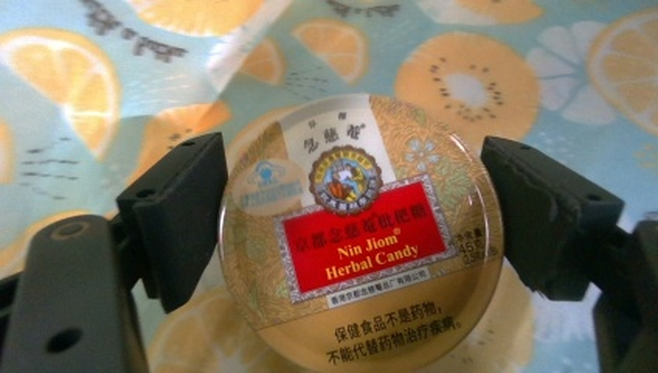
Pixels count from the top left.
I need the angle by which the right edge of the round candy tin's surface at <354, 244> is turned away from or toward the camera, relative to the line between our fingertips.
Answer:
4° toward the camera
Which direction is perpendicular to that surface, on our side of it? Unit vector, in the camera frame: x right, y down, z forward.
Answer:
(-0.07, -0.14, -0.99)
